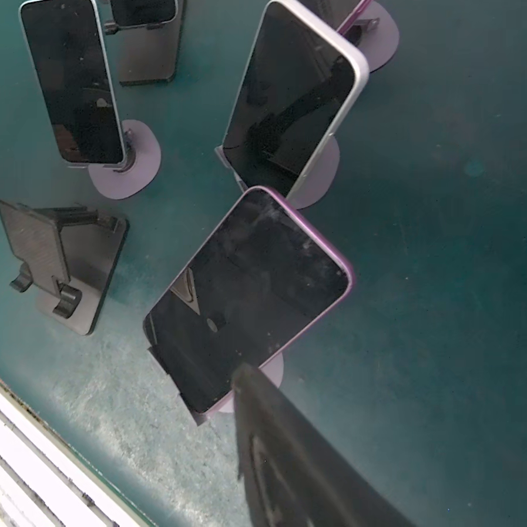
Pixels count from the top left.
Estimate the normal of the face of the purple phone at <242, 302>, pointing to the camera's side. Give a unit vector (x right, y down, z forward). (-0.44, 0.20, -0.88)
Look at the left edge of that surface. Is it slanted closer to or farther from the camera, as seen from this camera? Farther.
